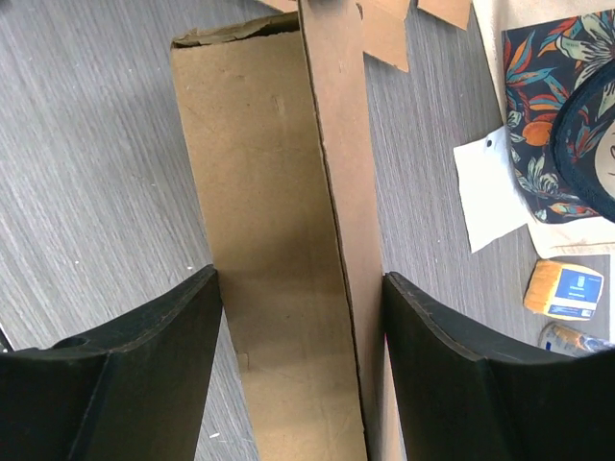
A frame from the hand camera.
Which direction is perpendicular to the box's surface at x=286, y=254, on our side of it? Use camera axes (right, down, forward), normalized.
x=-0.23, y=0.27, z=-0.93
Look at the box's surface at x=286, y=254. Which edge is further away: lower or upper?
Lower
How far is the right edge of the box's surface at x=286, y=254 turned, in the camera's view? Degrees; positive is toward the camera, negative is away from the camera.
18
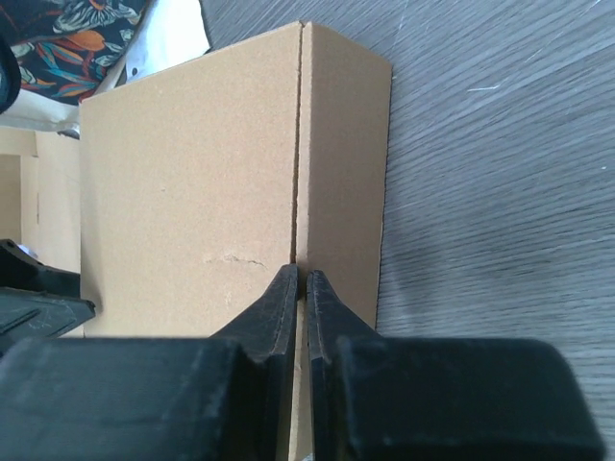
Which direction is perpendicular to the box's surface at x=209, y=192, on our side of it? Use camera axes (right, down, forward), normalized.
x=-0.65, y=0.06, z=-0.75
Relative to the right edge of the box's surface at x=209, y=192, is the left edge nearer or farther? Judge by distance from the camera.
Farther
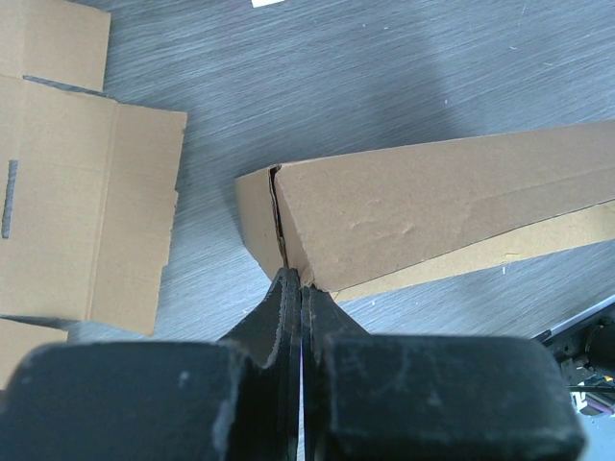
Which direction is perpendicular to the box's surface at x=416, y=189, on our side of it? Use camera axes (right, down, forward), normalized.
x=0.16, y=-0.55, z=-0.82
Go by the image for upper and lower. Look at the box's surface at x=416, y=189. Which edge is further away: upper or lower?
Upper
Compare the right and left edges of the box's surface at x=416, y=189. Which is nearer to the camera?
Left
